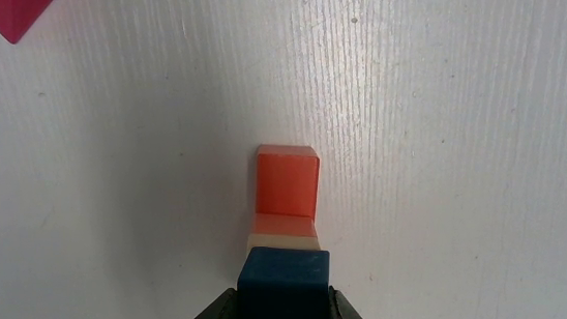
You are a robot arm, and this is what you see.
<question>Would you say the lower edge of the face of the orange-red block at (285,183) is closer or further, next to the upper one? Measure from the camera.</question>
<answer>Further.</answer>
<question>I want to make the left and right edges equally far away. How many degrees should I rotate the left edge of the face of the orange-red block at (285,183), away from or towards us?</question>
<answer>0°.</answer>
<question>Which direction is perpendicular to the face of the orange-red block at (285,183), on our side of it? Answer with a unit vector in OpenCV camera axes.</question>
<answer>(0.00, 0.16, -0.99)</answer>
